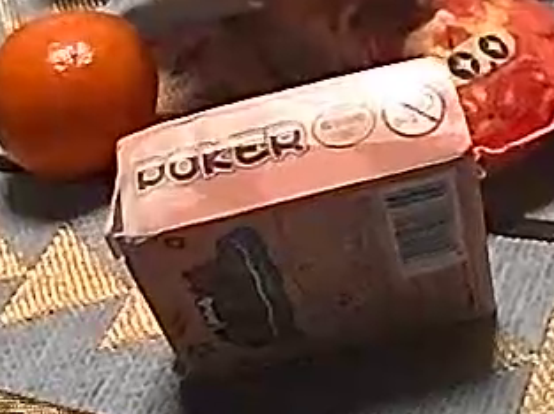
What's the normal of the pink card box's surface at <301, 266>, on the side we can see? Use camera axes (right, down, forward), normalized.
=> (0.09, 0.69, -0.71)
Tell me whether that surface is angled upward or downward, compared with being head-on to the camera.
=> down
